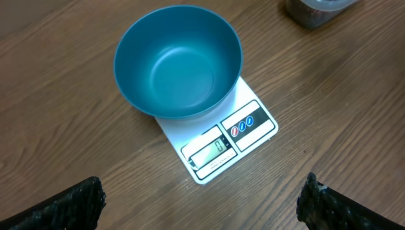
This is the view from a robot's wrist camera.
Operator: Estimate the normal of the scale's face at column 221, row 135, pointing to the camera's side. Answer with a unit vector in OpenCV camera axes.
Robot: [-0.01, -0.23, -0.97]
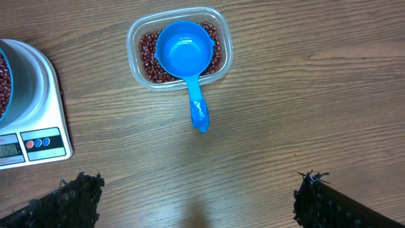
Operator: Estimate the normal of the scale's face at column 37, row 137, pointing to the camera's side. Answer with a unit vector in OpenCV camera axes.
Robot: [0.07, 0.17, -0.98]
